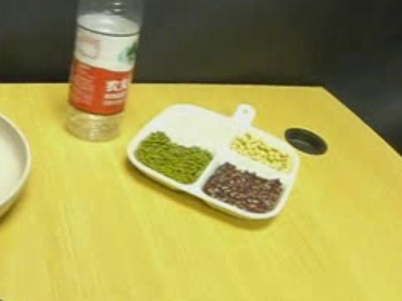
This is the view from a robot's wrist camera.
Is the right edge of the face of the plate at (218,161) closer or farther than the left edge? Farther.
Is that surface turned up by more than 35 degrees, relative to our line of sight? Yes.
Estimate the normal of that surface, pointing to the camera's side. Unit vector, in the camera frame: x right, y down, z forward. [0.22, -0.79, -0.57]
